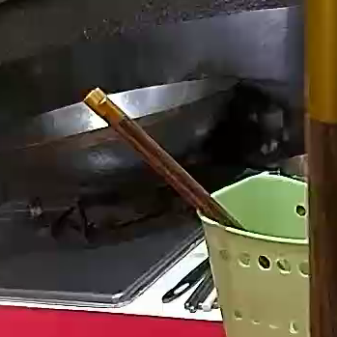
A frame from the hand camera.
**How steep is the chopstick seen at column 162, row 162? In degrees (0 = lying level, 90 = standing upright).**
56 degrees.

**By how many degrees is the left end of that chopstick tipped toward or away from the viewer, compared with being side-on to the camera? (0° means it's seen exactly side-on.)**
Toward the viewer by 14 degrees.

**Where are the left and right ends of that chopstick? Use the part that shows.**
column 89, row 92 and column 236, row 234

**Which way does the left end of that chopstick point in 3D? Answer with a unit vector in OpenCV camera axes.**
[-0.69, -0.68, -0.24]

